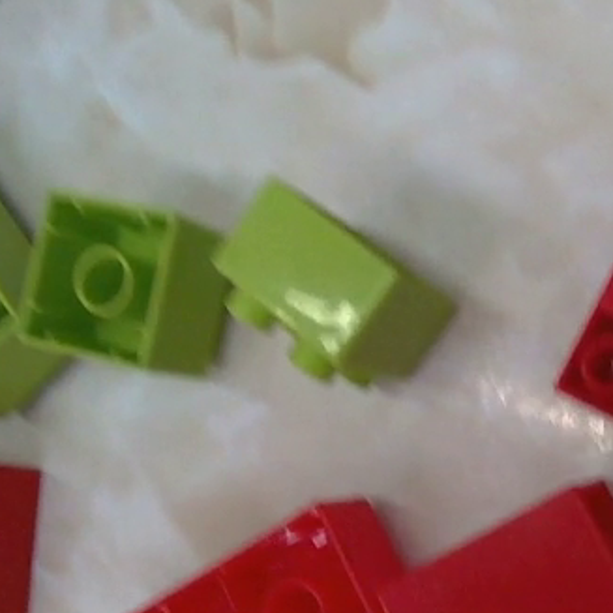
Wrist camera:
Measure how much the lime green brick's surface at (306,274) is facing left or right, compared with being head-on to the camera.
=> 30 degrees left
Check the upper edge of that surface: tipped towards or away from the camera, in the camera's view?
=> Away
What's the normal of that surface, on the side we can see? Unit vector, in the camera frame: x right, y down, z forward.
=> (-0.49, -0.17, -0.85)
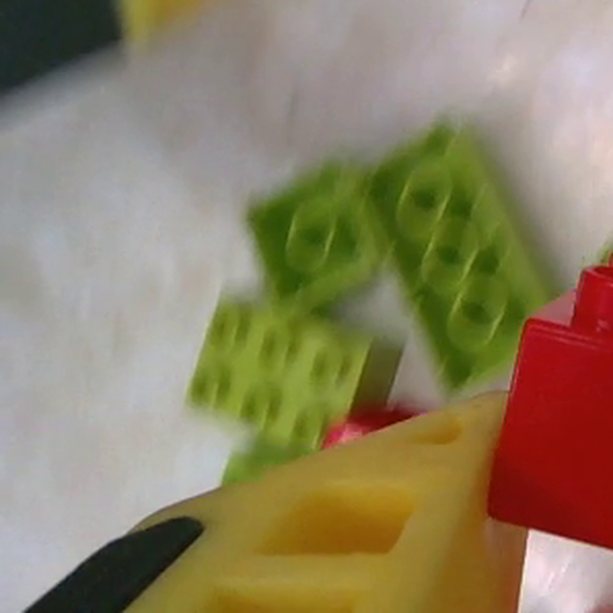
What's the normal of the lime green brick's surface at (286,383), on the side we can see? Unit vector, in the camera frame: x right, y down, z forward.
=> (-0.57, 0.05, -0.82)
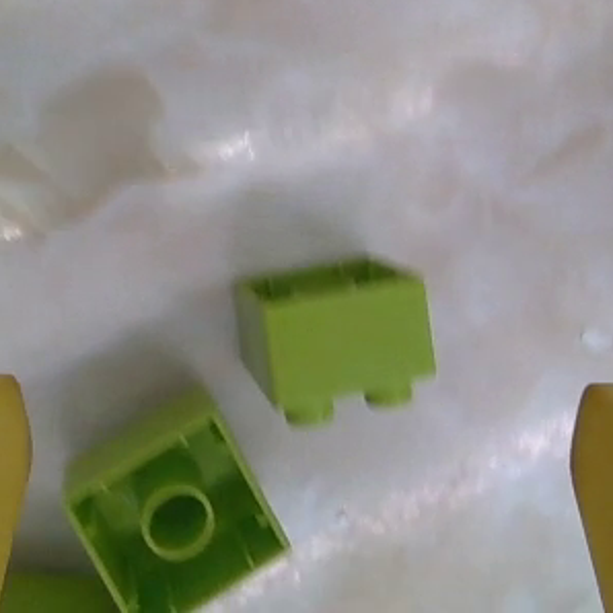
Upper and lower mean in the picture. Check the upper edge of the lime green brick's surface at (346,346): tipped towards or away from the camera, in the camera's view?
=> Towards
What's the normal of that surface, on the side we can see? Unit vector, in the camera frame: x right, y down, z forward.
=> (0.25, 0.17, -0.95)
